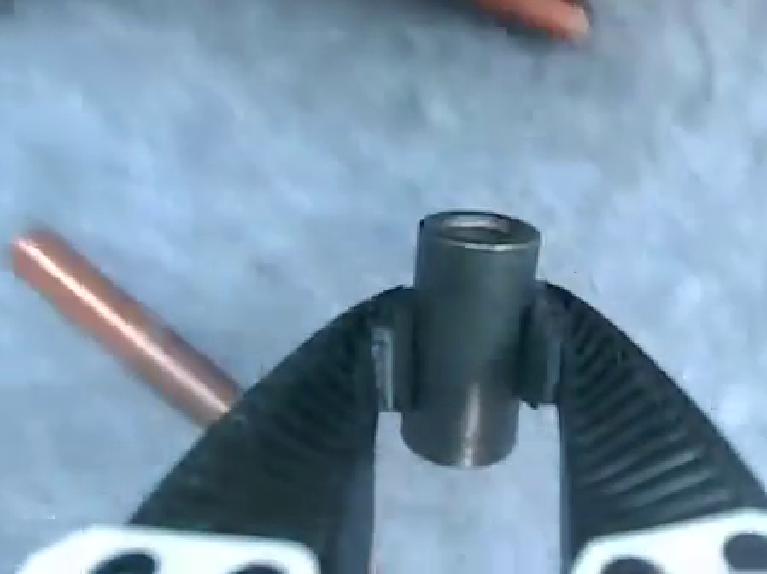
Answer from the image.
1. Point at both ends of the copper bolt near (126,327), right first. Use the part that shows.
(226,411) and (20,237)
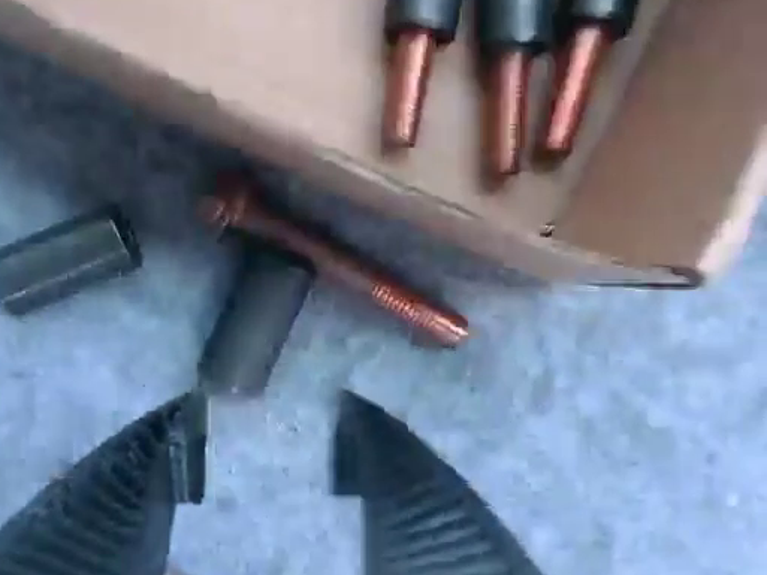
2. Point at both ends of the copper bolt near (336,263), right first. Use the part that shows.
(465,339) and (210,189)
